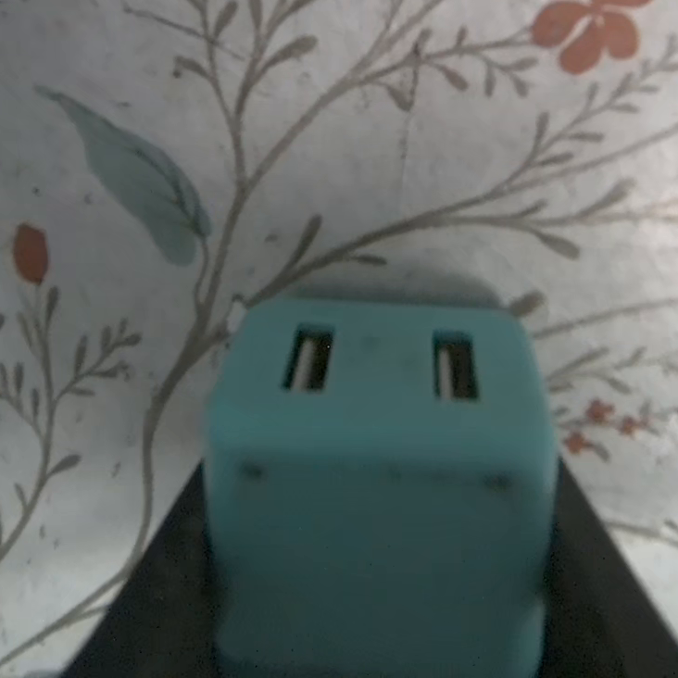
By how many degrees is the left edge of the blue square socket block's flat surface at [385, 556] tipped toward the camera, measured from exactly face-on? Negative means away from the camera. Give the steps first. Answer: Normal (right, down, forward): (-0.09, 0.51, -0.85)
Result: -2
